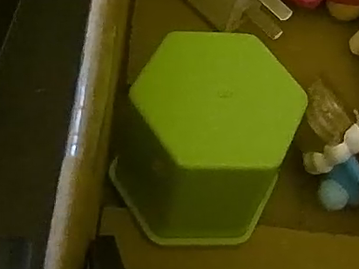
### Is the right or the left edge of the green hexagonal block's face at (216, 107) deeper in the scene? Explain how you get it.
Normal (right, down, forward): (0.12, -0.45, -0.88)
Result: Right.

